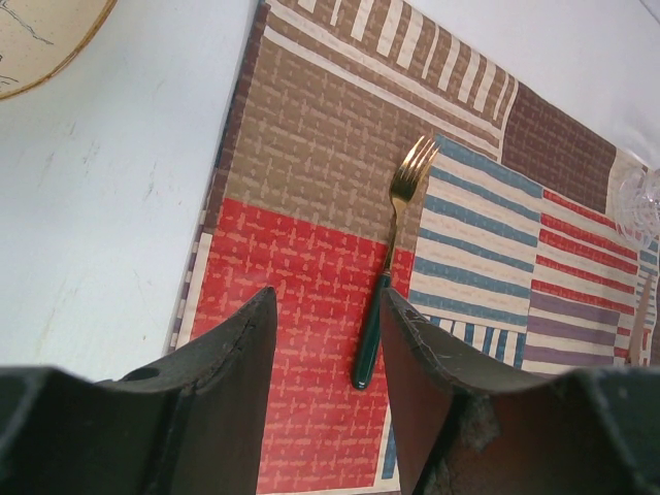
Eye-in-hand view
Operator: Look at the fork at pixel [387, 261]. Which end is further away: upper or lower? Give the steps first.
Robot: Ends: lower [357, 388]; upper [417, 134]
Axis, upper to lower (right, down, forward): (-0.25, 0.95, -0.20)
Result: upper
